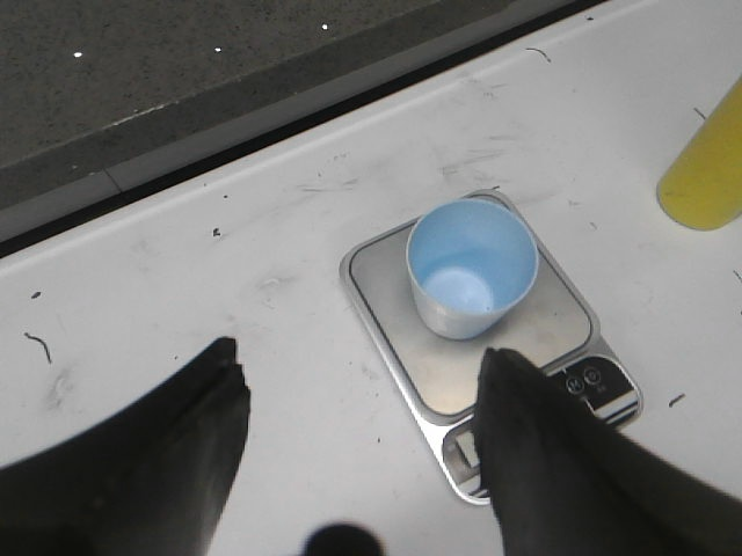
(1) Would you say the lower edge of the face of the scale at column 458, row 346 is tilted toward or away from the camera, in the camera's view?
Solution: toward the camera
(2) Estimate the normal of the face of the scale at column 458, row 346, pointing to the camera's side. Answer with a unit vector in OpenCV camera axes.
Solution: (-0.02, -0.38, -0.92)
